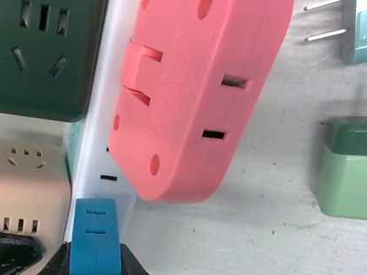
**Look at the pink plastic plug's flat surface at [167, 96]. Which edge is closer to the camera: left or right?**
Right

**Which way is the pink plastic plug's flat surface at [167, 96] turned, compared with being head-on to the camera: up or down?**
Up

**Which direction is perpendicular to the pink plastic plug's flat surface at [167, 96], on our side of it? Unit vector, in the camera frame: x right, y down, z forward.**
(-0.80, -0.15, -0.58)

